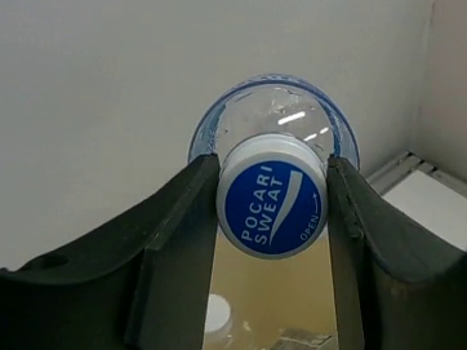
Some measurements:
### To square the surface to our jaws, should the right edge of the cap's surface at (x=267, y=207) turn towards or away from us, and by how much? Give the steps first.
Normal (right, down, forward): [0.02, 0.29, -0.96]
Line between the fingertips: [0.99, 0.00, -0.11]
Result: Turn it towards us by 8 degrees.

